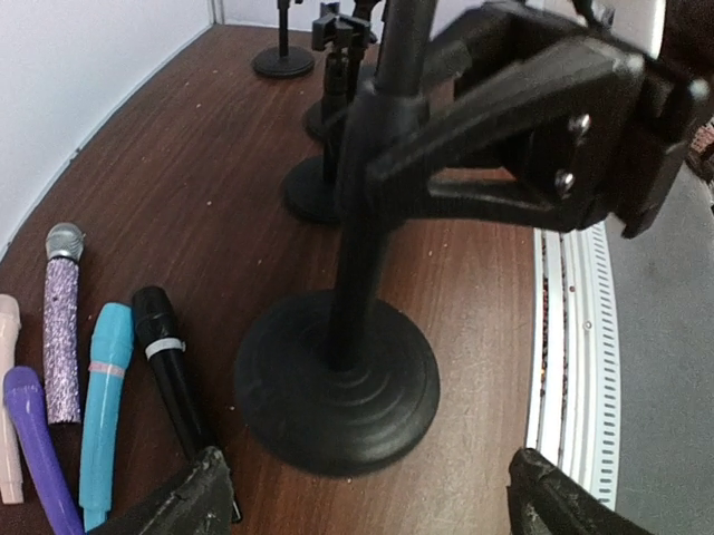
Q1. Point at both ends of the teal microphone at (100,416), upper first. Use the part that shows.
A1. (119,304) and (95,532)

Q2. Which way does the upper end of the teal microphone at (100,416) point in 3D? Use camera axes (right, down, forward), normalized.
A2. (0.01, -0.89, 0.45)

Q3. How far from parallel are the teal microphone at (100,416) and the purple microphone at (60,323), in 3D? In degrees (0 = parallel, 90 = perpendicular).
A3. 19 degrees.

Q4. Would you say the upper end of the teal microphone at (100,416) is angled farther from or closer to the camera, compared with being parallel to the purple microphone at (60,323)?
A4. Closer to the camera.

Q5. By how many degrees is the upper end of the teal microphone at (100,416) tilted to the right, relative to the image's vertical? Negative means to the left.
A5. 6

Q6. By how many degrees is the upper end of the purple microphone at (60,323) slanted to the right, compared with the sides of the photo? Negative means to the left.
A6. 0

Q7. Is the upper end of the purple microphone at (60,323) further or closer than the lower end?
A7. Further.

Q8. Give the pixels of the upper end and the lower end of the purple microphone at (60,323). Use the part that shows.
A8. (65,223) and (66,423)

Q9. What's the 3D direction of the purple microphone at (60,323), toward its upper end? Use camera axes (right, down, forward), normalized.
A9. (-0.32, -0.86, 0.41)

